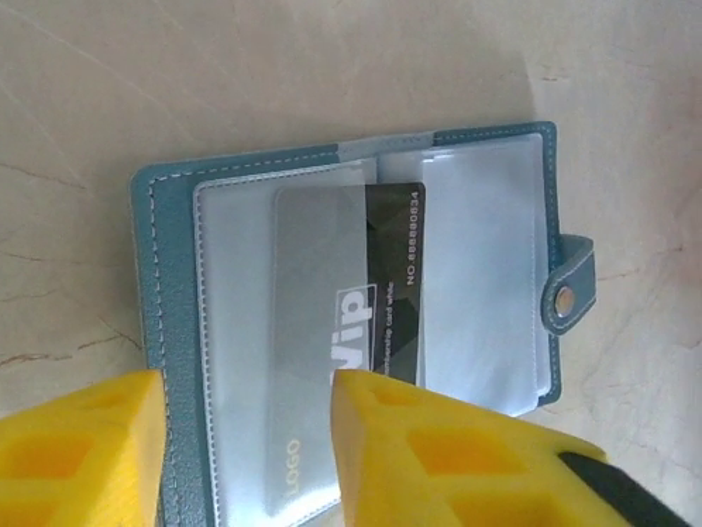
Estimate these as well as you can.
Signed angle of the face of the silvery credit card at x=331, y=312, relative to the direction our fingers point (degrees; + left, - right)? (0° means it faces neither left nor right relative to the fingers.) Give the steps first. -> Normal (right, down, forward): (0.65, 0.18, -0.73)
Fingers: (-0.17, -0.55, 0.82)
Result: -32
